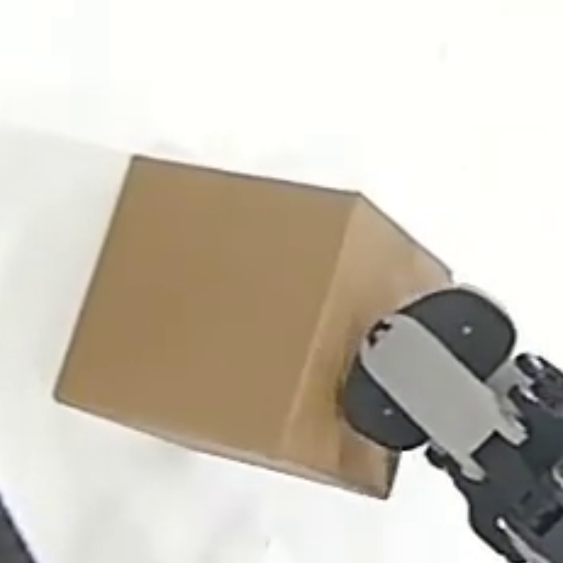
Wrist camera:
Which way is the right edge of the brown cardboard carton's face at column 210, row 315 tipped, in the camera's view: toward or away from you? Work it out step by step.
Normal (right, down, forward): (-0.46, -0.27, -0.85)
Result: toward

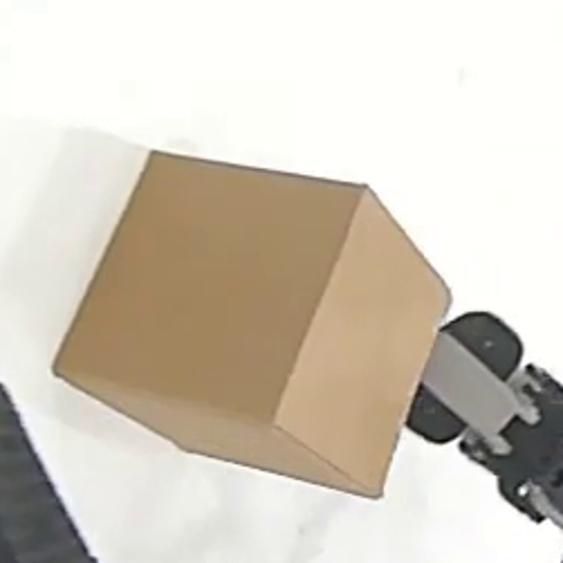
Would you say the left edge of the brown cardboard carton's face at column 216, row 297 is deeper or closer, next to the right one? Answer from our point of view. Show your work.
Normal (right, down, forward): (-0.40, -0.39, -0.83)
Result: deeper

